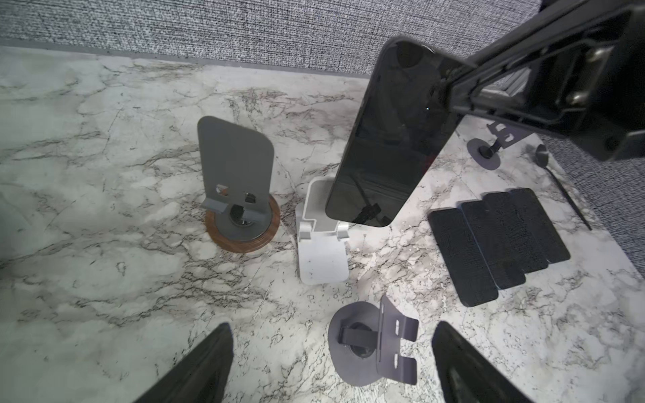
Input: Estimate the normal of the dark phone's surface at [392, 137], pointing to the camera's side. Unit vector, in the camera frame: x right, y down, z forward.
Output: (-0.07, 0.69, -0.72)
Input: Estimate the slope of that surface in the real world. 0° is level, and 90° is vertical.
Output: 75°
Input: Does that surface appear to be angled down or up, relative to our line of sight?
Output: down
